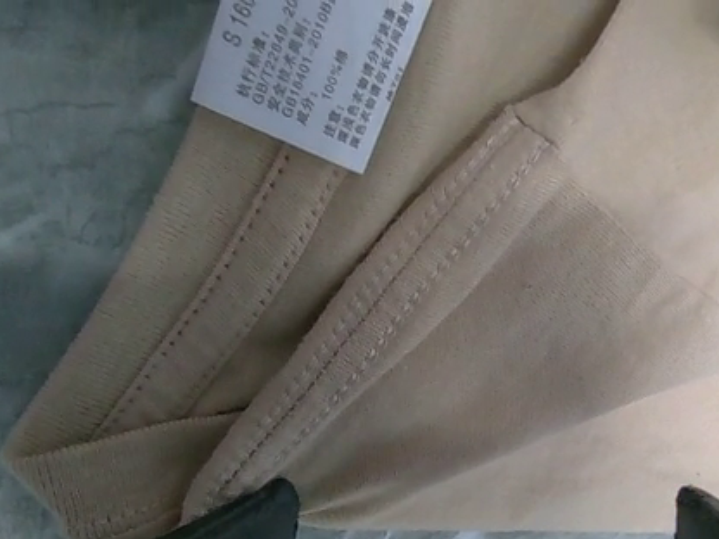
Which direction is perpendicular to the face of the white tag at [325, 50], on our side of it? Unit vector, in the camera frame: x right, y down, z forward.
x=0.30, y=0.32, z=-0.90
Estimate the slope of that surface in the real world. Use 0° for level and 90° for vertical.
3 deg.
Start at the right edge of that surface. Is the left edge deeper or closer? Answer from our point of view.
Closer.
